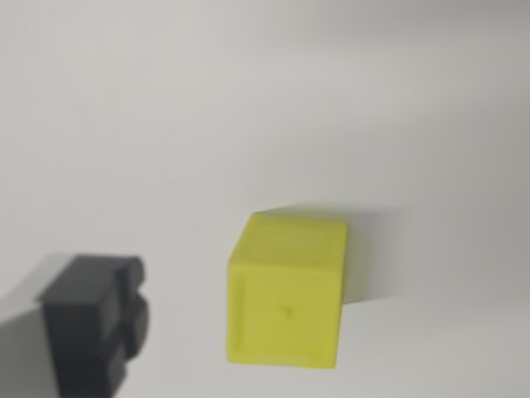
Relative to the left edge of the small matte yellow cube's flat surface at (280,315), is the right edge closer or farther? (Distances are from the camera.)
closer
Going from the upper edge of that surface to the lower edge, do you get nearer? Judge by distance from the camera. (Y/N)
N
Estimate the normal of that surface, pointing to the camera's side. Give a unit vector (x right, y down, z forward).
[-0.18, 0.35, -0.92]
